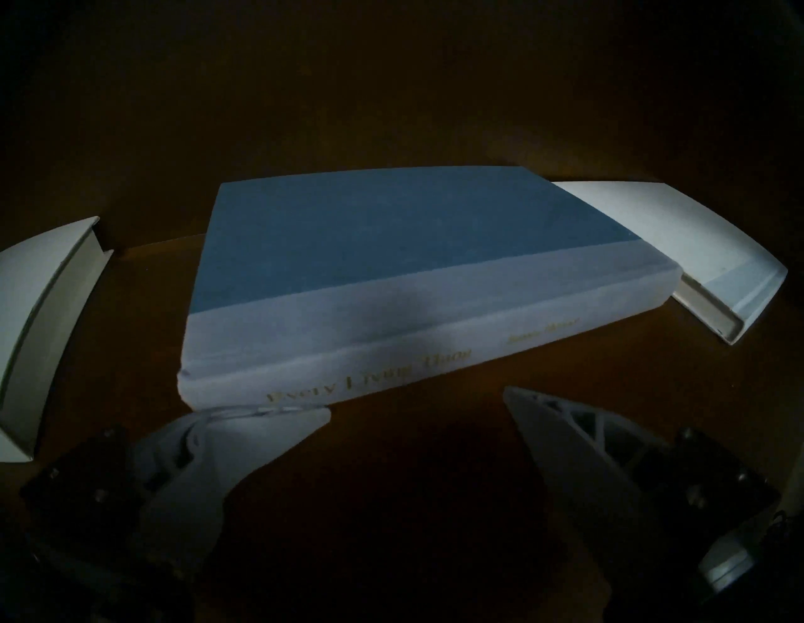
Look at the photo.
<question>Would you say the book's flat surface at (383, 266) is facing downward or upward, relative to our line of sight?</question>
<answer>Up.</answer>
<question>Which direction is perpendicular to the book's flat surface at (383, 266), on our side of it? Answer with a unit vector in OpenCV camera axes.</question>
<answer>[0.08, -0.72, -0.69]</answer>
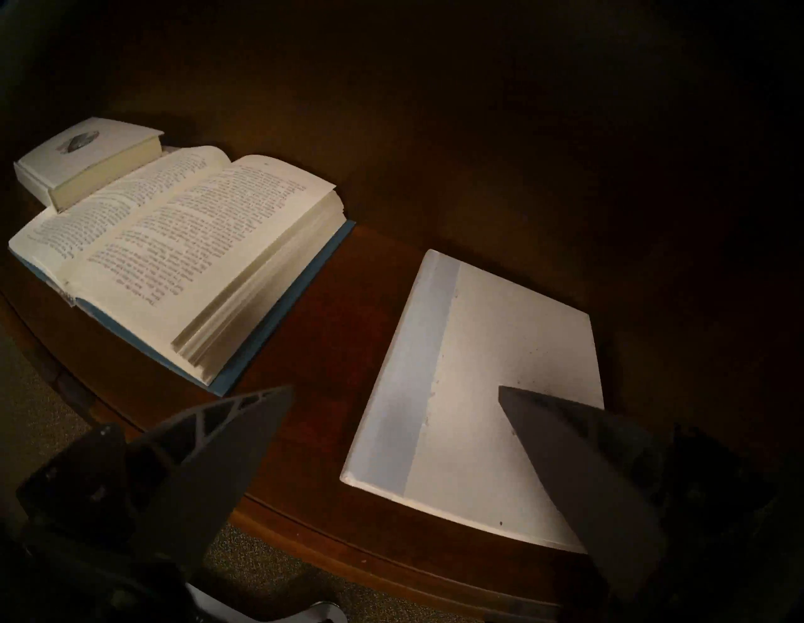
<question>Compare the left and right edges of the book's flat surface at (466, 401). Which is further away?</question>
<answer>Right.</answer>
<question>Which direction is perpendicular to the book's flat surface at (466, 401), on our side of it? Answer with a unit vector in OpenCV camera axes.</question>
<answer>[0.24, -0.62, -0.75]</answer>
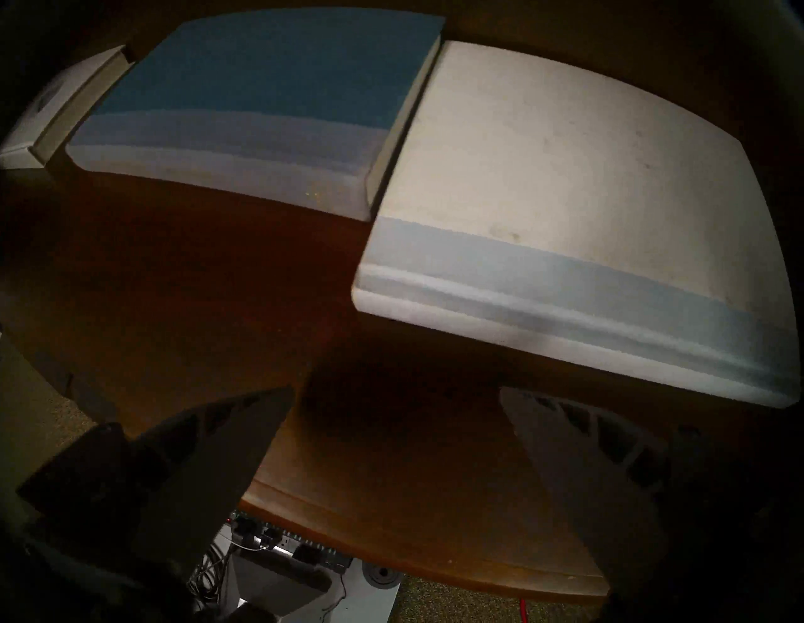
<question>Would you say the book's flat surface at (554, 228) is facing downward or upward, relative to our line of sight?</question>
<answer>Up.</answer>
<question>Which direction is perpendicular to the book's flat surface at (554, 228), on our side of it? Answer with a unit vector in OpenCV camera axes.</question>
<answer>[-0.02, -0.34, -0.94]</answer>
